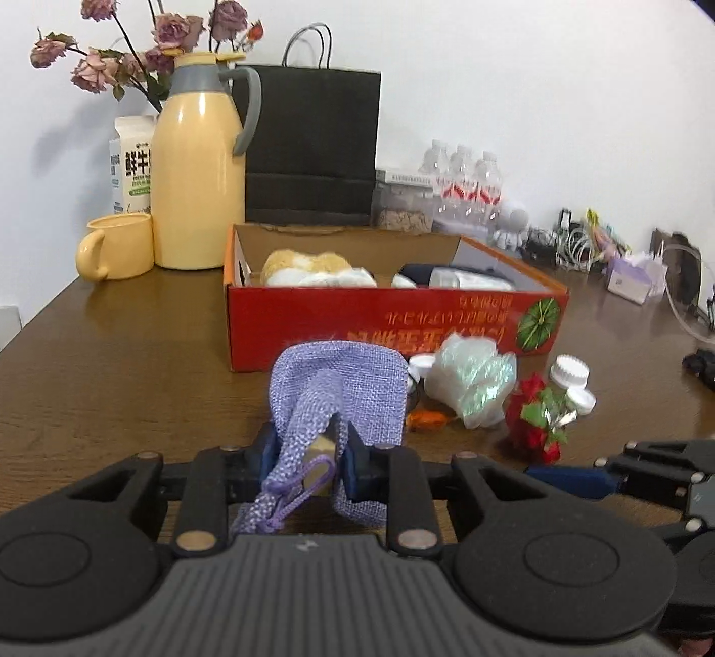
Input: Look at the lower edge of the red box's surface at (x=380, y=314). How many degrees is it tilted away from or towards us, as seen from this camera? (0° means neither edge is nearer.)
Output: 30° away from us.
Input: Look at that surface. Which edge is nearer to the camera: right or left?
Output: The left edge.
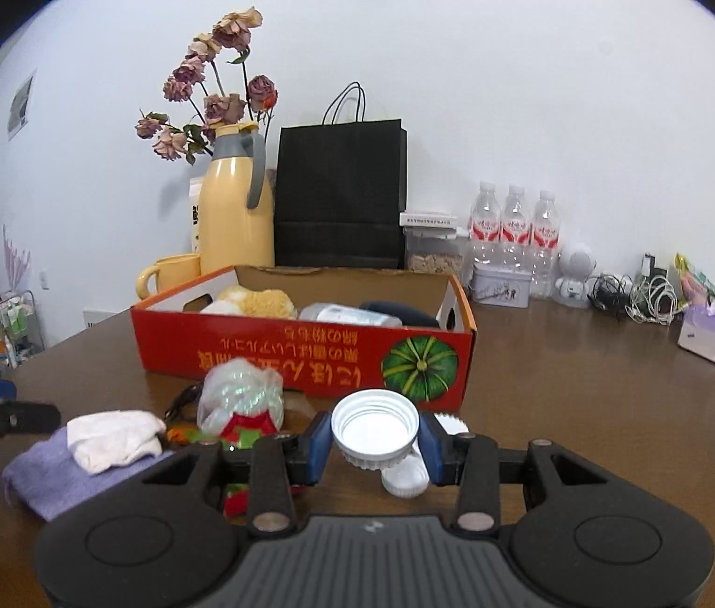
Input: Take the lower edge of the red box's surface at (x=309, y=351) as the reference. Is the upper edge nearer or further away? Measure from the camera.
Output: Nearer.
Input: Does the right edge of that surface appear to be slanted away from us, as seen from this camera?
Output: No.
